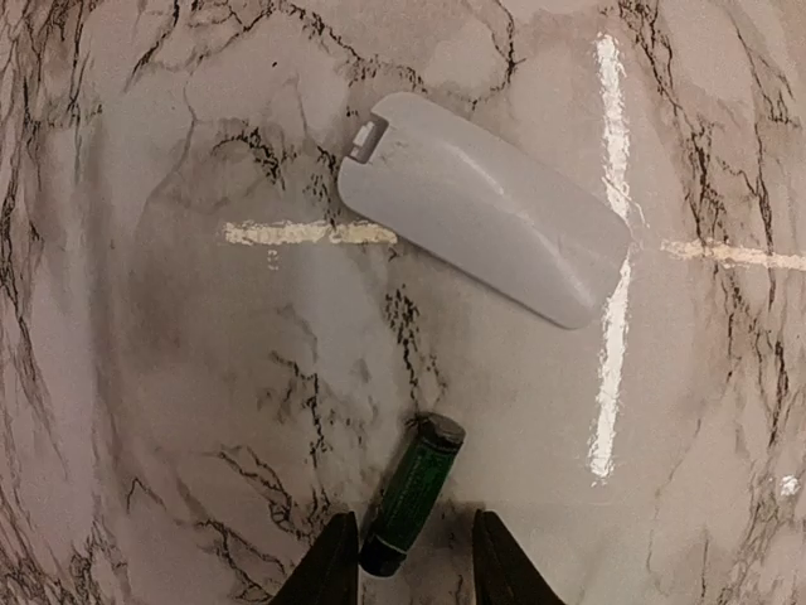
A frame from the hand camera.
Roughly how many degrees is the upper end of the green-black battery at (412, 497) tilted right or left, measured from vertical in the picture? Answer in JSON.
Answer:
{"direction": "right", "degrees": 26}
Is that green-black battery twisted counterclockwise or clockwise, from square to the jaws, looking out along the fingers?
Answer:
clockwise
